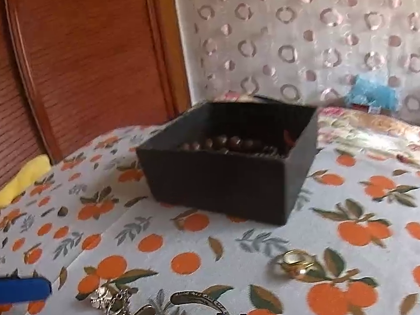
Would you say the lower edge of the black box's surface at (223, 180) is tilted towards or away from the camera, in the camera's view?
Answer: Away.
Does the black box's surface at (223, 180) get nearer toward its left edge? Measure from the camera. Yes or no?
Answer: No.
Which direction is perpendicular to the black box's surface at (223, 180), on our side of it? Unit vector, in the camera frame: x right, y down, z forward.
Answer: [-0.47, 0.47, -0.75]
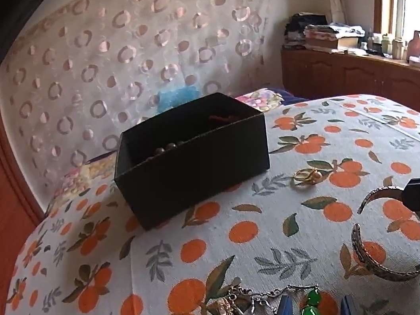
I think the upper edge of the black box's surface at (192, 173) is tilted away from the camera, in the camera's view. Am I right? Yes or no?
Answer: No.
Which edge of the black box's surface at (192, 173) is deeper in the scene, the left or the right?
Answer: Right.
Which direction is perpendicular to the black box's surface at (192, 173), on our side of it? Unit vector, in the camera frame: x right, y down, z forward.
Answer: [0.30, 0.38, -0.87]
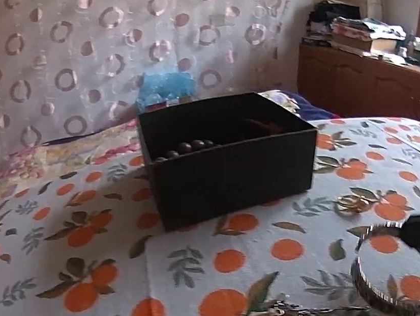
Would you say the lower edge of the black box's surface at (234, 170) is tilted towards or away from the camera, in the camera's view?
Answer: Away.
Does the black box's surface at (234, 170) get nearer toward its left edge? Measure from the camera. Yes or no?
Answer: Yes.
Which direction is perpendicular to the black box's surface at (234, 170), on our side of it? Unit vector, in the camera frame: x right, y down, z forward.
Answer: [0.30, 0.40, -0.86]
